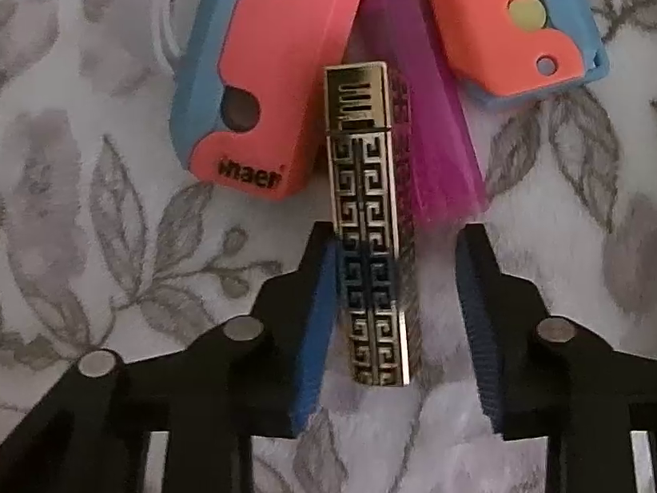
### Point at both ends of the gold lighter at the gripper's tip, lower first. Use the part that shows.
(x=389, y=386) and (x=360, y=62)

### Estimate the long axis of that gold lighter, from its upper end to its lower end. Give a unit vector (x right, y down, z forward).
[0.09, 0.98, 0.16]

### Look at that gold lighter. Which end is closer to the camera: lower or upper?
The upper end.

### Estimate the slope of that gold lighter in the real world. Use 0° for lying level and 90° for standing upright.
6 degrees.

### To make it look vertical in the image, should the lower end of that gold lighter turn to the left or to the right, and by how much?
Turn it 5 degrees to the left.

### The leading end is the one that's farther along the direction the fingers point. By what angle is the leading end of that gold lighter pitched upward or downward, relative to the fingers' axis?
69 degrees upward.

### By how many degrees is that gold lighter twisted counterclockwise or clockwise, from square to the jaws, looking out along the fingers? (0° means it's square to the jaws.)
5 degrees counterclockwise.

